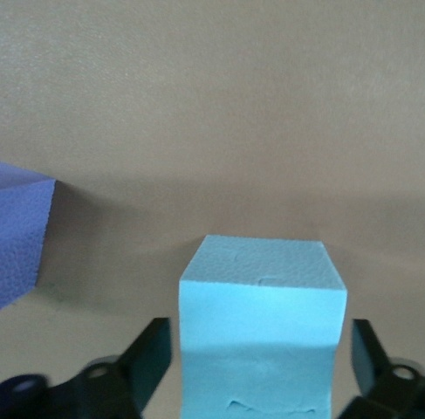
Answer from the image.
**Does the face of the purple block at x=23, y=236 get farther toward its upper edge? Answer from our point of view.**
No

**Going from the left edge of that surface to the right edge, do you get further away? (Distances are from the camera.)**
Yes

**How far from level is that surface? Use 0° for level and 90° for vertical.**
89 degrees

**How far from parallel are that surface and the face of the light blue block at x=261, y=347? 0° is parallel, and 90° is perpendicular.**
89 degrees

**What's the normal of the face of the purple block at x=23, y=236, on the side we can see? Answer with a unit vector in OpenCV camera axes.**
x=0.96, y=0.27, z=-0.08

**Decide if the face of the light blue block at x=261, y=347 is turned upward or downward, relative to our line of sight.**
Down

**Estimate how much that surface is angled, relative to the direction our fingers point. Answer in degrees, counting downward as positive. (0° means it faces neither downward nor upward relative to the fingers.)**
7

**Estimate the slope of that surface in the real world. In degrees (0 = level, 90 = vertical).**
0 degrees

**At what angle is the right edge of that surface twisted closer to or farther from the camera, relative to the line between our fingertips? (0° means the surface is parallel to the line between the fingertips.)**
3 degrees farther

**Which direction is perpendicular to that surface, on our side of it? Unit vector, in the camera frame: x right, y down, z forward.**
x=-0.15, y=0.20, z=-0.97

